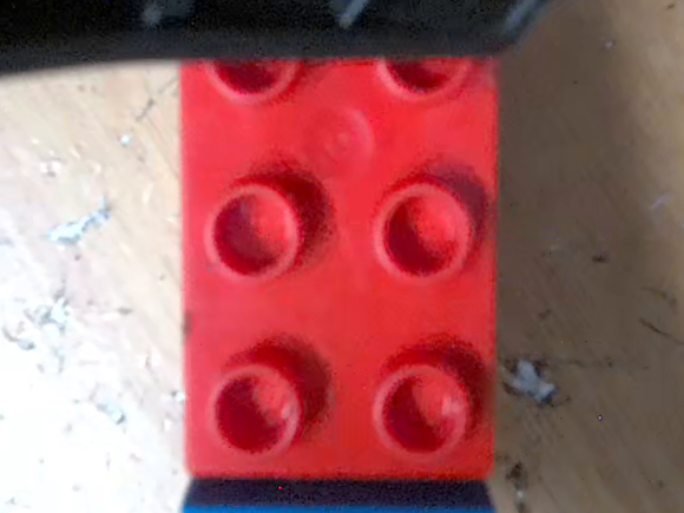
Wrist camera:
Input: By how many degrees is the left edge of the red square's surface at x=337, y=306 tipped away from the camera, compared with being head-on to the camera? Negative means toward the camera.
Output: 0
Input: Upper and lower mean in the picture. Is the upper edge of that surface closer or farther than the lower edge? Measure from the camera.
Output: closer
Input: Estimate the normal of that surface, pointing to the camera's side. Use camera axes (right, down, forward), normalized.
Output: (0.01, 0.12, -0.99)
